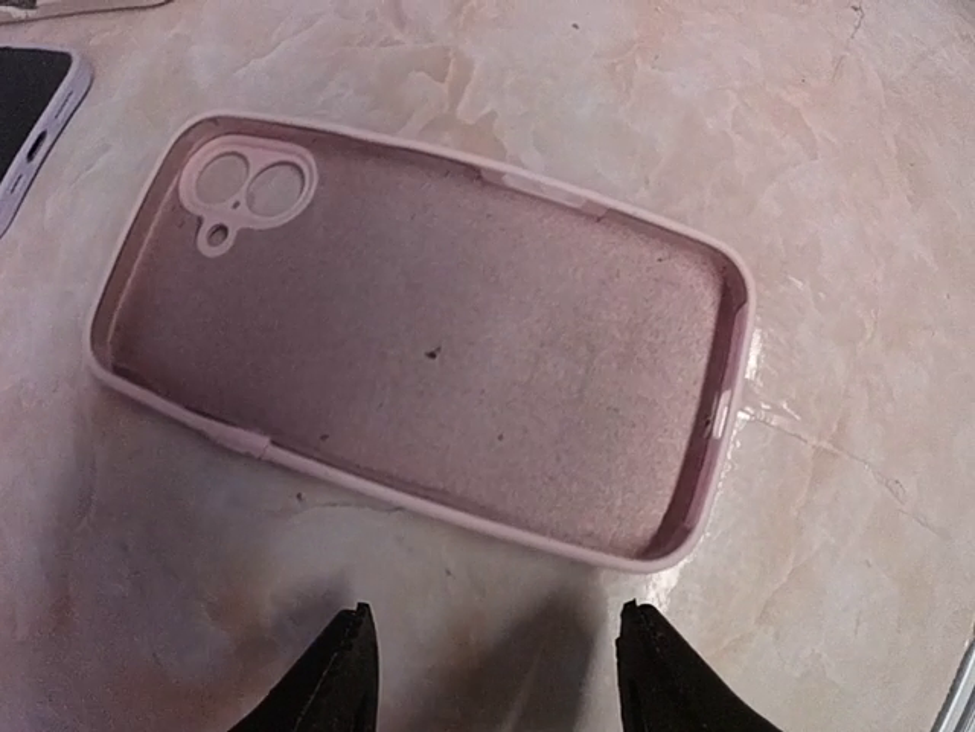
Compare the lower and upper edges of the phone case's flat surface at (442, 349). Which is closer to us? lower
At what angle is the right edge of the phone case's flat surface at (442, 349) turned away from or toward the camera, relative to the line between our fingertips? away by 2°
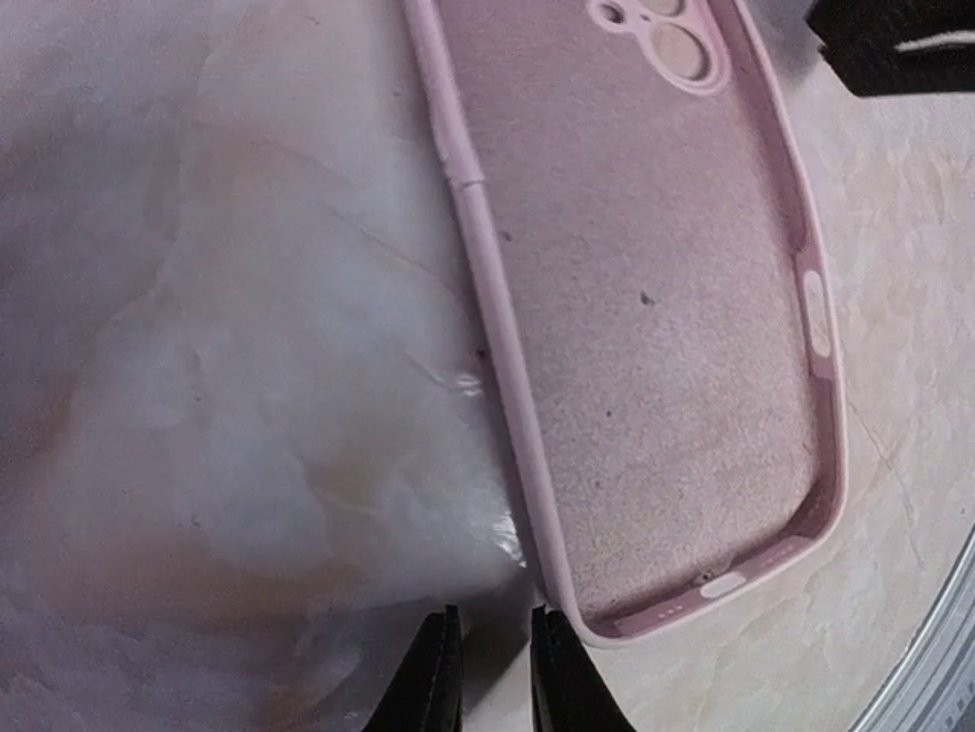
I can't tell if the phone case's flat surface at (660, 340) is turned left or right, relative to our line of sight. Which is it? right
